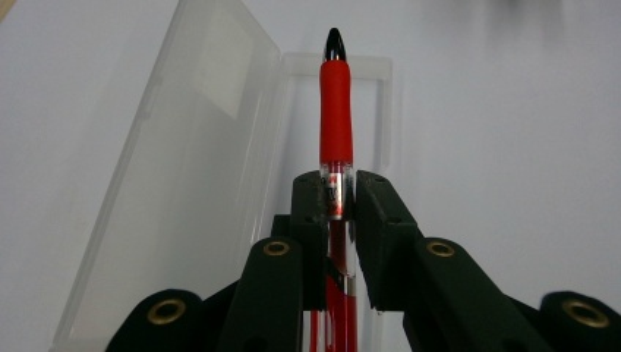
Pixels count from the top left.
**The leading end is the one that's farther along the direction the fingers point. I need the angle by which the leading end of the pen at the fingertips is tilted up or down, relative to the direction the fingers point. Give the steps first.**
Ends: upper (332, 28); lower (344, 351)
Axis, lower to upper (right, down, forward): (-0.02, -0.98, 0.19)
Fingers: (0.00, -0.30, 0.95)
Result: Up by 62 degrees.

